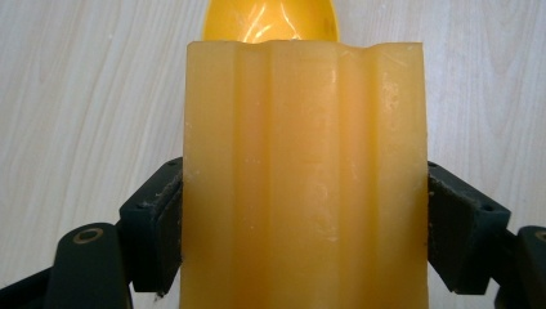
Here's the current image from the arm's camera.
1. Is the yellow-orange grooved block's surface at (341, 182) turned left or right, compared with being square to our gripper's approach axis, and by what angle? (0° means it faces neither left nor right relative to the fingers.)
right by 5 deg
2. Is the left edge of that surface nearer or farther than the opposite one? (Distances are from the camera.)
nearer
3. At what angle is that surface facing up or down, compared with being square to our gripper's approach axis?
up by 19 deg
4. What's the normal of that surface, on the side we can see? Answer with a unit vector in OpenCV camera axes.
[0.08, -0.02, -1.00]
